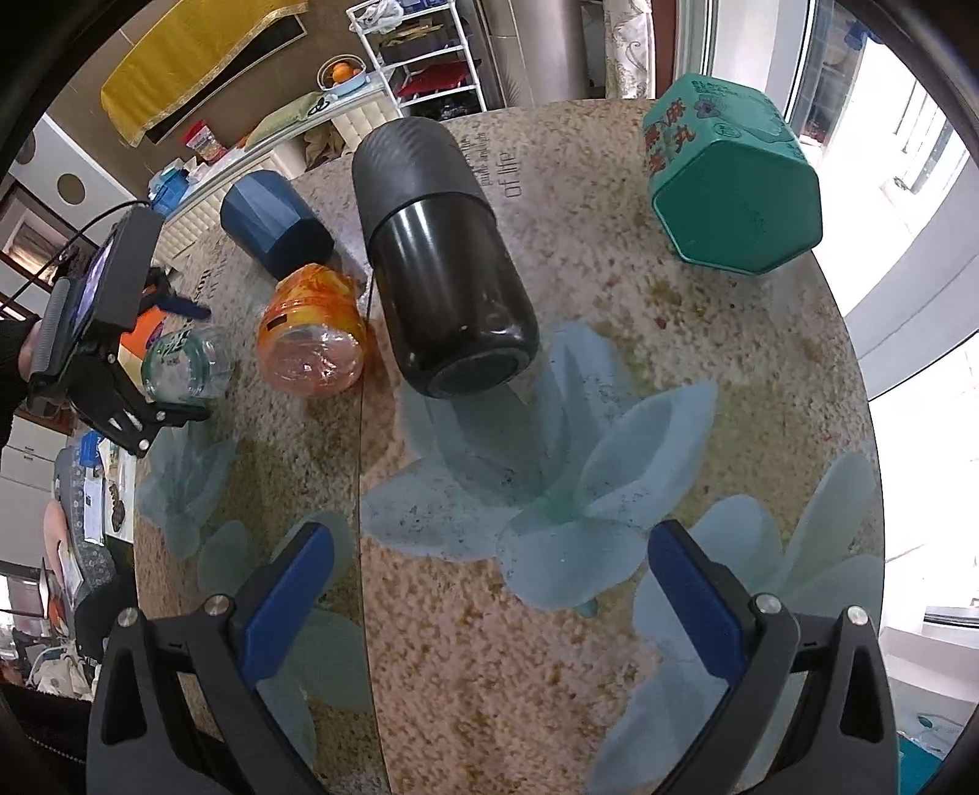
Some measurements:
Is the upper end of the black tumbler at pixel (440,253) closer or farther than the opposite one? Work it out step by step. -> Ends: upper (401,118); lower (481,391)
Axis, lower to upper (right, down, forward): [-0.28, -0.94, 0.20]
Result: Farther.
